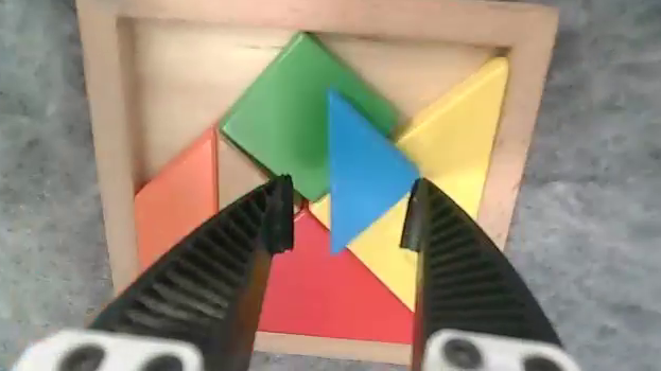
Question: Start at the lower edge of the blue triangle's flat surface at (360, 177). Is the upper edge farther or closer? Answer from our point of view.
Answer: closer

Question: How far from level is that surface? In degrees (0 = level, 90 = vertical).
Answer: 4 deg

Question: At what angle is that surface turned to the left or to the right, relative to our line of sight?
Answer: to the right by 5 deg

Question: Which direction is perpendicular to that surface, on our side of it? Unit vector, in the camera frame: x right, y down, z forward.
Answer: [0.02, 0.47, -0.88]

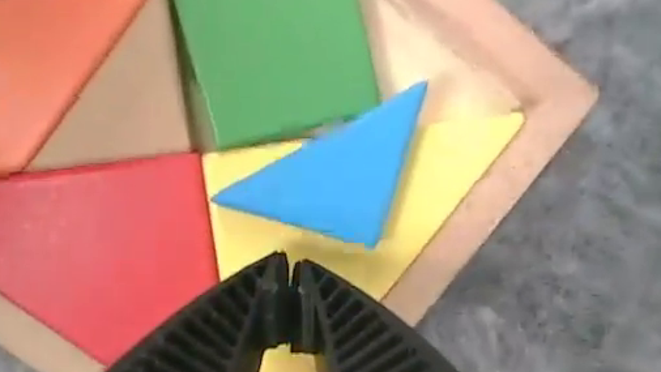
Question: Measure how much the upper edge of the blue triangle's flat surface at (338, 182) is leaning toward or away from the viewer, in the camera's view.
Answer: toward the viewer by 4 deg

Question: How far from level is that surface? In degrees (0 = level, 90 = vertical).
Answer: 7 deg

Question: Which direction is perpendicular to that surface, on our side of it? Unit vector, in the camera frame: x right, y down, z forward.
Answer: [0.03, 0.07, -1.00]

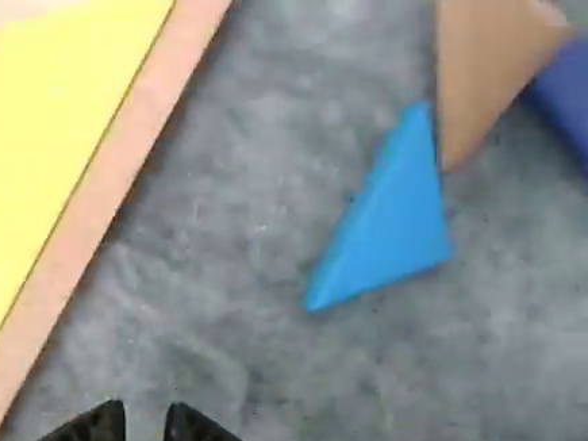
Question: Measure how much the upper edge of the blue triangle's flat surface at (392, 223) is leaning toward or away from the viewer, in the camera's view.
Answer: toward the viewer by 4 deg

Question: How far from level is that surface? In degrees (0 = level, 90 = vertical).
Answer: 3 deg

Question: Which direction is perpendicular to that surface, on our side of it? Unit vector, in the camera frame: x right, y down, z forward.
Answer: [0.29, 0.05, -0.96]

